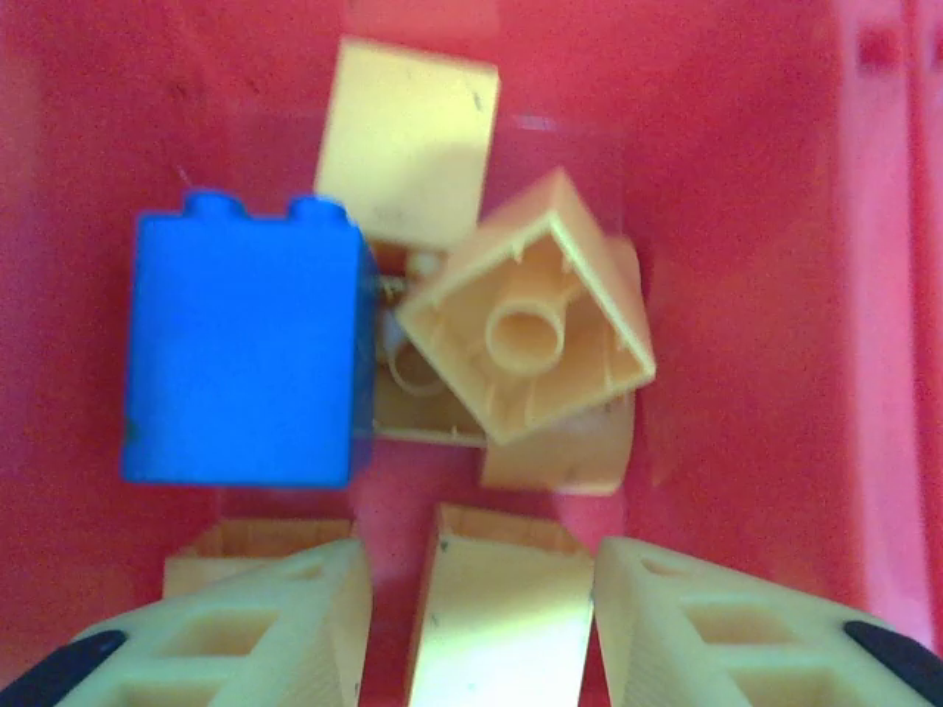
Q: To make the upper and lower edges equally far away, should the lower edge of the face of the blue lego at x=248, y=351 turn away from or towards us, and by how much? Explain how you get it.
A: Normal (right, down, forward): [0.11, -0.07, -0.99]
Result: Turn it away from us by 5 degrees
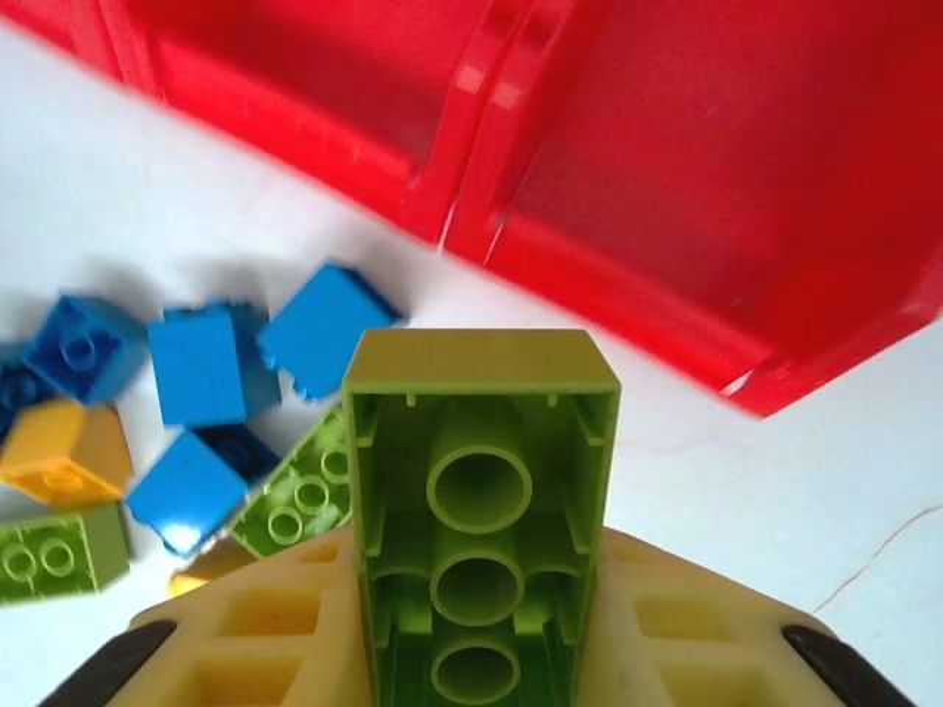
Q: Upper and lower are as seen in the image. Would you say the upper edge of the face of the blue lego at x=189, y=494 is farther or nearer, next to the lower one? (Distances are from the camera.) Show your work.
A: Normal (right, down, forward): [-0.08, 0.08, -0.99]
Result: Nearer
